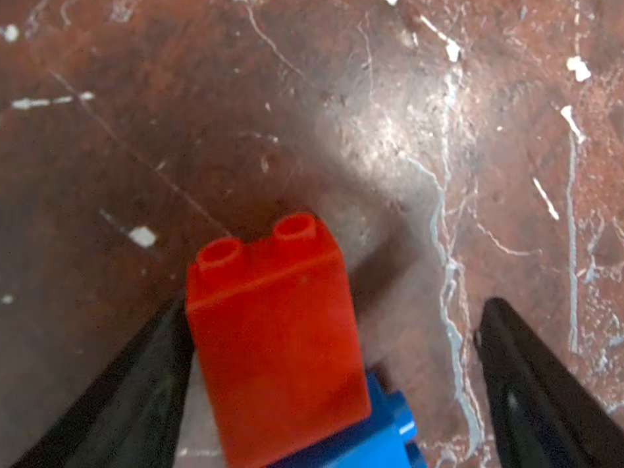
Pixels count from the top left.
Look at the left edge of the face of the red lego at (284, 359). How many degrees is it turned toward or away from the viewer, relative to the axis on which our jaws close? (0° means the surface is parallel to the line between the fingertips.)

Toward by 15°

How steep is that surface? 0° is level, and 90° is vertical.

2°

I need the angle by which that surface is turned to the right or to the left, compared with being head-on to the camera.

Right by 13°

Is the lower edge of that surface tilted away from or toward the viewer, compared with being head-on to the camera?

Away

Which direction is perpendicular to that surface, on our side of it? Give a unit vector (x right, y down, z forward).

(0.22, 0.46, -0.86)

